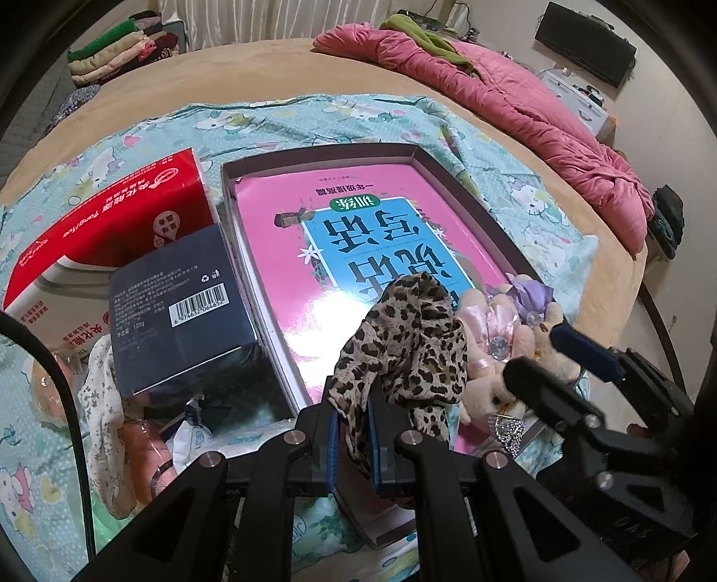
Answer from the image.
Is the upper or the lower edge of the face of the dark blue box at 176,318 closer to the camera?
lower
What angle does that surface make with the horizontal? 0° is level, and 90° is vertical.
4°
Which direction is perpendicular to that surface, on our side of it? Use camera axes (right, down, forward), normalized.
(0.18, -0.48, -0.86)
